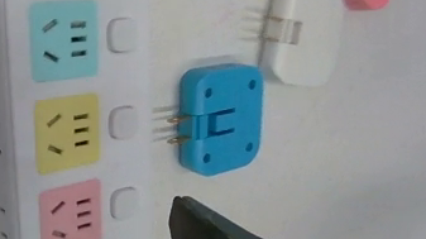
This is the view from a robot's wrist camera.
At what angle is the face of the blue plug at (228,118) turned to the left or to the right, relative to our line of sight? 47 deg right
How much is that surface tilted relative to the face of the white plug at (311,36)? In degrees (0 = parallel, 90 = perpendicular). 1 deg
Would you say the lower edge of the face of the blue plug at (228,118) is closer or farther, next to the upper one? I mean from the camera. farther
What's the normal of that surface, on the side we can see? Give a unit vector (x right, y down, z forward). x=0.70, y=0.19, z=-0.69
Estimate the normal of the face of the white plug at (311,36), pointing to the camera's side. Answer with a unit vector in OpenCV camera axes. x=0.69, y=0.19, z=-0.70
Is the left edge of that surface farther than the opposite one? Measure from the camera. no
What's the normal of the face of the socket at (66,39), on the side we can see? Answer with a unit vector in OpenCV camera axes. x=0.72, y=0.18, z=-0.67
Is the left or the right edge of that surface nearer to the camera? left
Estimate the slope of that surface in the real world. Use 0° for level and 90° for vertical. 1 deg
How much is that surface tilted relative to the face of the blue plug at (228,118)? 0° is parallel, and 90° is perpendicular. 1 deg
